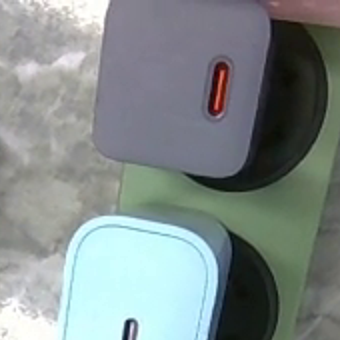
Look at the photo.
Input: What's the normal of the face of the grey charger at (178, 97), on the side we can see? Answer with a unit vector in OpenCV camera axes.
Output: x=-0.14, y=0.04, z=-0.99
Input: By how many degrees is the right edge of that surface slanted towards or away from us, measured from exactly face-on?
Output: Towards us by 8°
